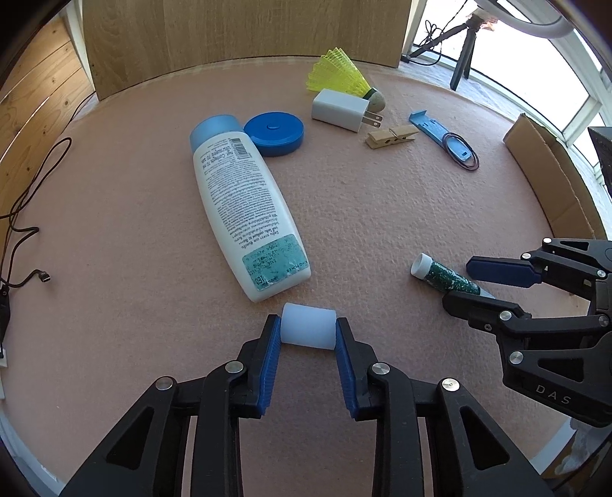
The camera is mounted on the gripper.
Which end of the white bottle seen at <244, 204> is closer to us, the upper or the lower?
Lower.
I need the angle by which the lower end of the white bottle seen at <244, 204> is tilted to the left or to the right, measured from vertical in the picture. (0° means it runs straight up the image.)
21° right.
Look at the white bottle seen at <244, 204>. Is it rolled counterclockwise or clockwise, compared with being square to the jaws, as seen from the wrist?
CCW.
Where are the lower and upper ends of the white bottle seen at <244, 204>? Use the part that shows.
<280, 291> and <213, 116>
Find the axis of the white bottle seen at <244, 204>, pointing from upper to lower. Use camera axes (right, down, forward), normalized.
x=0.41, y=0.87, z=-0.25
